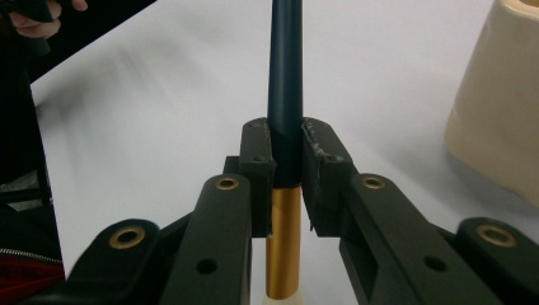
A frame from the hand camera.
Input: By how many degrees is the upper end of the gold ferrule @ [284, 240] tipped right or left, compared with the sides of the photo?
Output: Right by 4°
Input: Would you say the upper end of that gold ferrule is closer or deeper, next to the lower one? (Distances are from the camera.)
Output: Closer
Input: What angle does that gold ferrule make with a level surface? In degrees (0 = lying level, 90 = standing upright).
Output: 35°
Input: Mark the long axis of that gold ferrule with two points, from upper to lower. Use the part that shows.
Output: [288, 186] and [280, 300]
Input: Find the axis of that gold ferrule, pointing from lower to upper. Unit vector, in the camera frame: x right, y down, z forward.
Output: [0.06, -0.99, -0.08]
